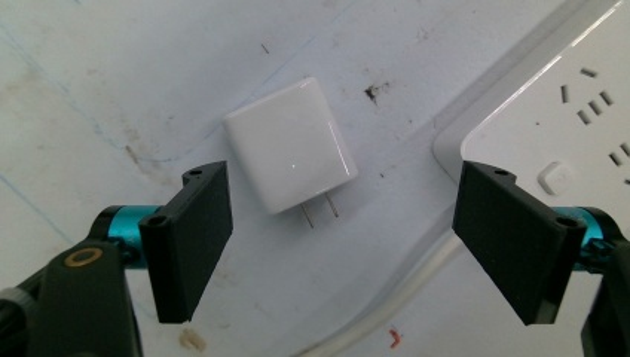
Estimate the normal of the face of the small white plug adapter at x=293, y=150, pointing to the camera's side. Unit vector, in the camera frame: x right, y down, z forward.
x=0.03, y=0.11, z=-0.99

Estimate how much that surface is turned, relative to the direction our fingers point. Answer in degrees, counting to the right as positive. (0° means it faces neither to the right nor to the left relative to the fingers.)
2

